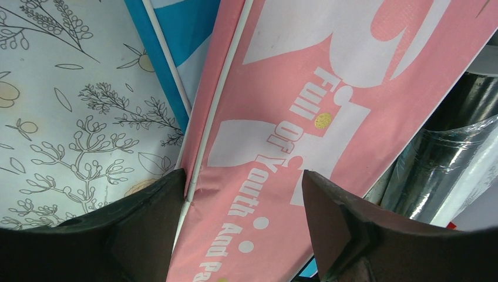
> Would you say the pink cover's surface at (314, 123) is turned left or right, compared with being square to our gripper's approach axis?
right
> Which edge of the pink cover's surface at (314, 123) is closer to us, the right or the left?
left
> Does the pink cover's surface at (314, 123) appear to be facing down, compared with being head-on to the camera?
yes
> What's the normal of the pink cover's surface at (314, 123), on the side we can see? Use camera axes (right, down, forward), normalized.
[0.31, 0.49, -0.81]
